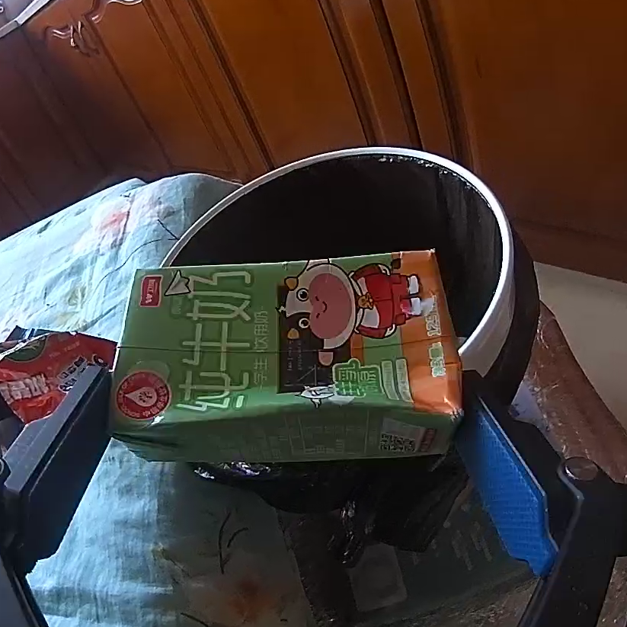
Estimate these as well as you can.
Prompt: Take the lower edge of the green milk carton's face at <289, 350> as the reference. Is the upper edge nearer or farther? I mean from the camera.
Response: farther

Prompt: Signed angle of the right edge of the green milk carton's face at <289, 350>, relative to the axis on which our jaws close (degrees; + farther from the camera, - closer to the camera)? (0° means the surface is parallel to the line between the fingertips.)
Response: -6

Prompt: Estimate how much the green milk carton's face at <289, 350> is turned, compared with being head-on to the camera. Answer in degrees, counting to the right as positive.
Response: -5

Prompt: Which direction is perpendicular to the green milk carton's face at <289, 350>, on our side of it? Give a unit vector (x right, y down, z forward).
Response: (-0.04, -0.46, -0.89)

